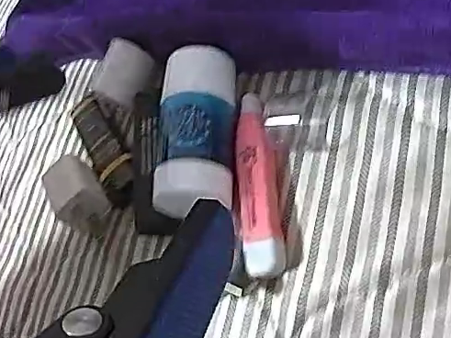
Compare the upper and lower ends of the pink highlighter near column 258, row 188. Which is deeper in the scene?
upper
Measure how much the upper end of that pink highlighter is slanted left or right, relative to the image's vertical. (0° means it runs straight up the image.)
left by 5°
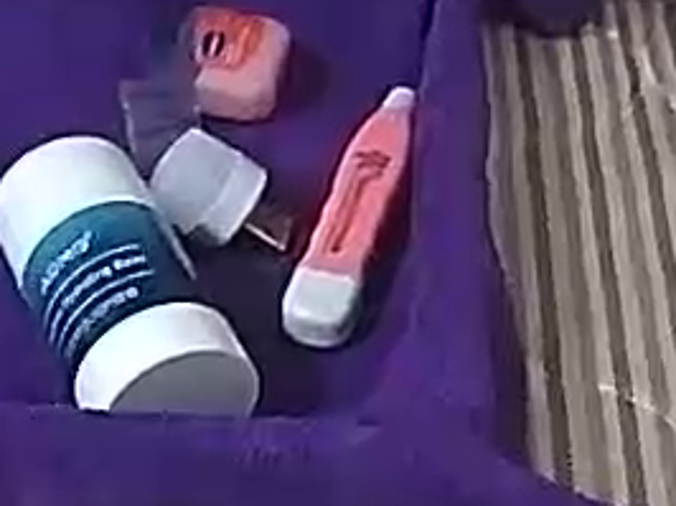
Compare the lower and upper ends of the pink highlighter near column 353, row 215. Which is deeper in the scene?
upper
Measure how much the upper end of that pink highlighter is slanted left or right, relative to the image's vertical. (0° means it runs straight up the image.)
right by 20°
